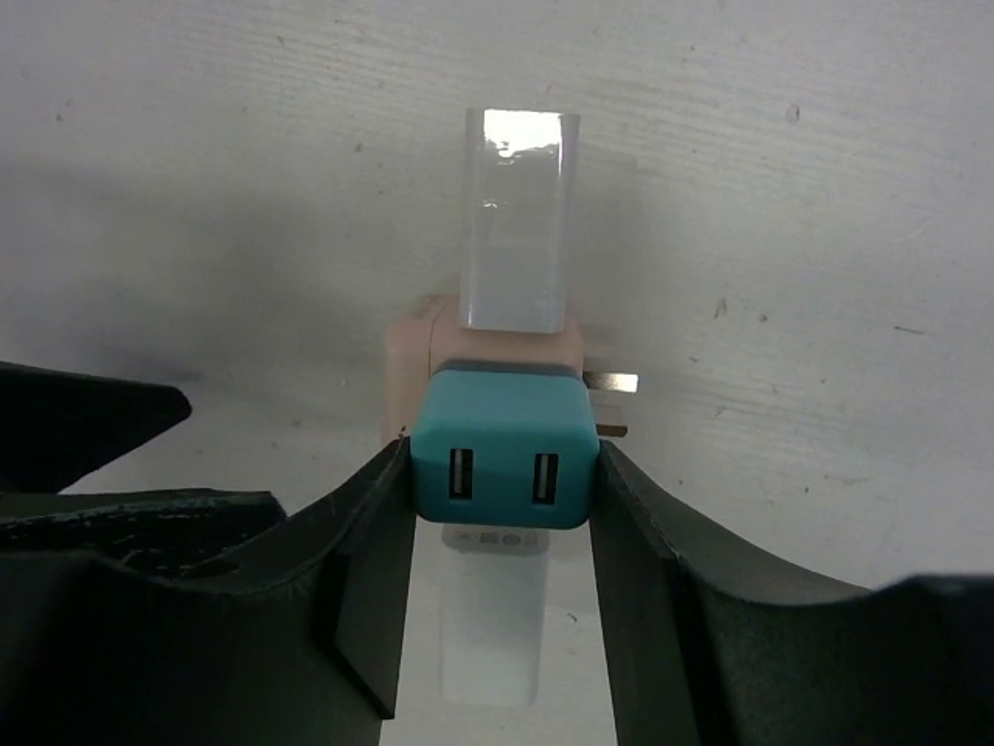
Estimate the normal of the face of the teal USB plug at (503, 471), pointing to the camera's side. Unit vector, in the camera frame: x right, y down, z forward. (-0.04, 0.29, -0.96)
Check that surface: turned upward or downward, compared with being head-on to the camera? down
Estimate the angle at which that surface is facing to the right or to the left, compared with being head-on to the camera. left by 2°
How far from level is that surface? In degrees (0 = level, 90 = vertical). 7°
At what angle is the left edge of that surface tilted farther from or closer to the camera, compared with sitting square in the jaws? farther by 1°
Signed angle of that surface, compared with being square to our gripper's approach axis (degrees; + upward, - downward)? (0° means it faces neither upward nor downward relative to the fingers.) 33
